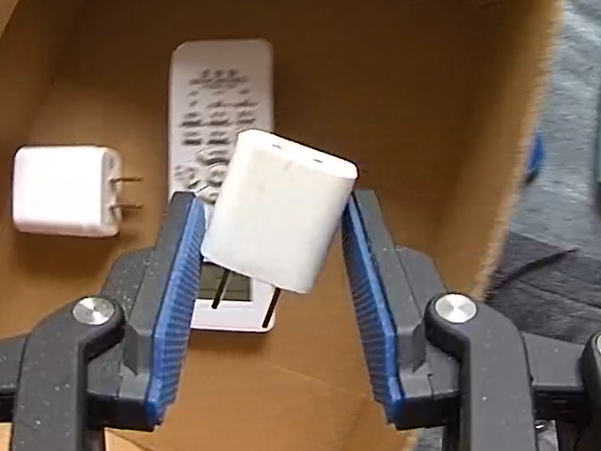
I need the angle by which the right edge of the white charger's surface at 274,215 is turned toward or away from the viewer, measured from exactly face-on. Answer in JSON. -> {"direction": "toward", "degrees": 5}
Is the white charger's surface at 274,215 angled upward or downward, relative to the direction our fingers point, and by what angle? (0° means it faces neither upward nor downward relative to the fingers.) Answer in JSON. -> {"direction": "up", "degrees": 20}
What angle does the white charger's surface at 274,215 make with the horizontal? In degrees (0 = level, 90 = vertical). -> 9°
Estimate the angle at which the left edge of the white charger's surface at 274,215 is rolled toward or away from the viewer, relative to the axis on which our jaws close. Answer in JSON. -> {"direction": "away", "degrees": 5}
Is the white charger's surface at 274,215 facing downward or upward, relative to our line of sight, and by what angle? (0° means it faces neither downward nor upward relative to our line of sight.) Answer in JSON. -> {"direction": "down", "degrees": 10}
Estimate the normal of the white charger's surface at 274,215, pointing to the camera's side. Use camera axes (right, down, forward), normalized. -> [-0.03, 0.19, -0.98]
